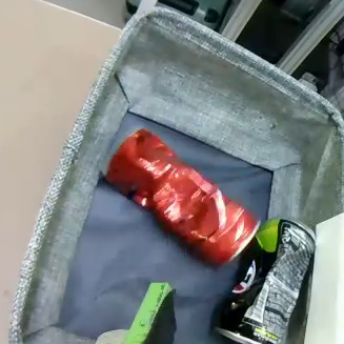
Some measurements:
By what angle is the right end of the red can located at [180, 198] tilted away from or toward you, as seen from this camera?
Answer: 0 degrees.
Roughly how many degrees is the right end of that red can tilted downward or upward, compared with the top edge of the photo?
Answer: 40 degrees downward.
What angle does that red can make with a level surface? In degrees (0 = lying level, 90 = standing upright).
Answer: 1 degree.
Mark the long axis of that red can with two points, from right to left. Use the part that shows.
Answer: [242, 249] and [119, 146]
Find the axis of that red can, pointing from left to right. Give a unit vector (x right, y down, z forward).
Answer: [0.76, 0.64, -0.06]
